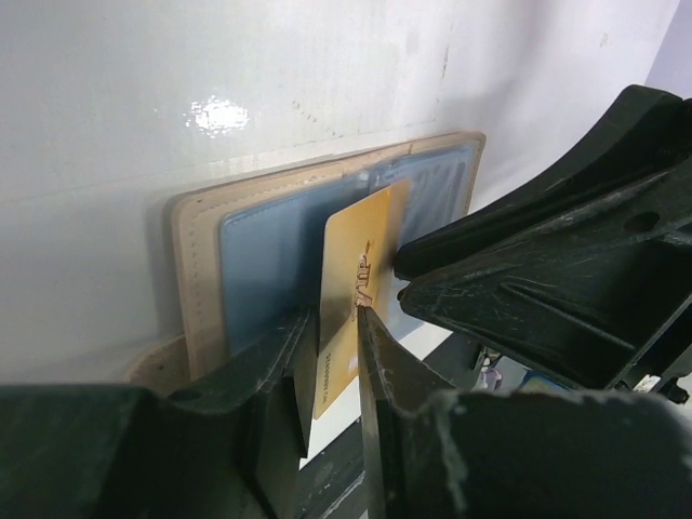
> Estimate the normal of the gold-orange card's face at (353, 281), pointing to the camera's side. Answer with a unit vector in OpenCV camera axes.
x=0.81, y=0.34, z=-0.48
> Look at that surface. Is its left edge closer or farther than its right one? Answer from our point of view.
Closer.
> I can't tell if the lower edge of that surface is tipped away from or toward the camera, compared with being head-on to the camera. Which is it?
Away.
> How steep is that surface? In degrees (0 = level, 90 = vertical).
6°.
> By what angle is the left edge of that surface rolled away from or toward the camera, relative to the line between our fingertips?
Toward by 55°.
